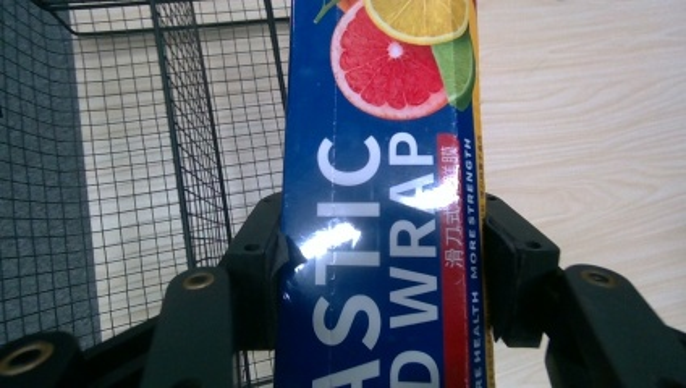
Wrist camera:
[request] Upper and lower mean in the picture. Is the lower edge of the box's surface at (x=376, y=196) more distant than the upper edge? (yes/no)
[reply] no
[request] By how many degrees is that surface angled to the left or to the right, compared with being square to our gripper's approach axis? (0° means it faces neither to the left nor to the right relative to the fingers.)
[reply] 2° to the left
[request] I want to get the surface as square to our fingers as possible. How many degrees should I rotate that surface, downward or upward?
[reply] turn it 28° downward
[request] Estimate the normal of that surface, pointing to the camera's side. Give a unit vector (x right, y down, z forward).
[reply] x=-0.04, y=-0.19, z=-0.98
